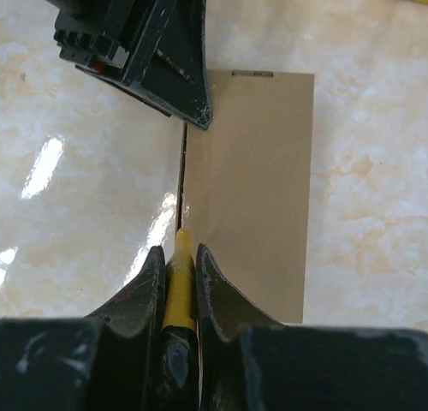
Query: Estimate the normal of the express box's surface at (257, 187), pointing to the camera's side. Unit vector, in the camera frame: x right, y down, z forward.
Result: x=0.03, y=-0.03, z=-1.00
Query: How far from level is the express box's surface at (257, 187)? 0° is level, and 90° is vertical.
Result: 1 deg
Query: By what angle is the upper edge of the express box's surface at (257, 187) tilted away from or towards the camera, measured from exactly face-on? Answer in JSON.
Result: {"direction": "away", "degrees": 4}
